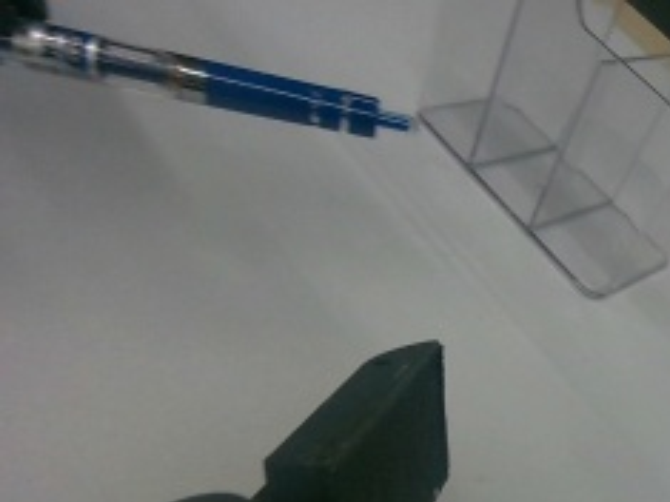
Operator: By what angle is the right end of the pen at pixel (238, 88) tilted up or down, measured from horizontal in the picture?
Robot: down by 13 degrees
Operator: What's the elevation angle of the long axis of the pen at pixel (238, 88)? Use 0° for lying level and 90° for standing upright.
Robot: 1 degree
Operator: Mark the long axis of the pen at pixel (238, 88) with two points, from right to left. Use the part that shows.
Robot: (411, 128) and (0, 30)
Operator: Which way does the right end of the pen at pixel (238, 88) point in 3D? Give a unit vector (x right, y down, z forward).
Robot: [0.99, 0.13, 0.01]
